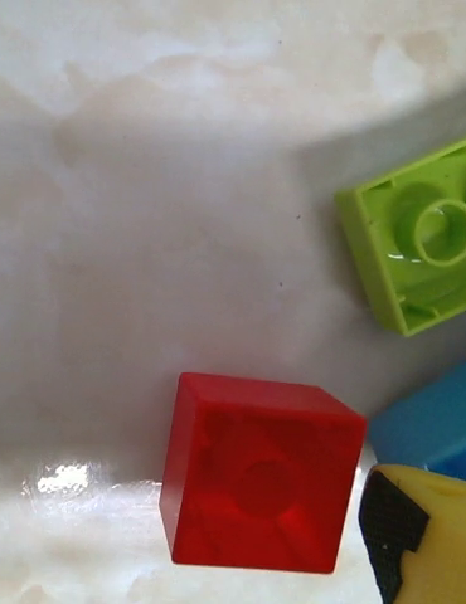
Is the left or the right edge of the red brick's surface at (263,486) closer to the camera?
left
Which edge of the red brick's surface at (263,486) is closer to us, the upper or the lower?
upper
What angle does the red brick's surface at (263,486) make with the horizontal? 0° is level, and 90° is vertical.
5 degrees
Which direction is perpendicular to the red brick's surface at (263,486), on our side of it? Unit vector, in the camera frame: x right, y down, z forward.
x=0.21, y=0.09, z=-0.97
